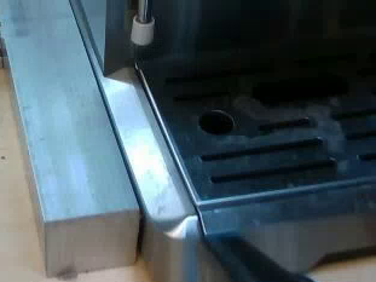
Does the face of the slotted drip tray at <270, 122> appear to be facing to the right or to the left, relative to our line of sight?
To the right.

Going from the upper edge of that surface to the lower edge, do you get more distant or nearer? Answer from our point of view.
Nearer.

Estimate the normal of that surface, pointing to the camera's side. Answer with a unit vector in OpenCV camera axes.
x=0.12, y=-0.70, z=-0.71

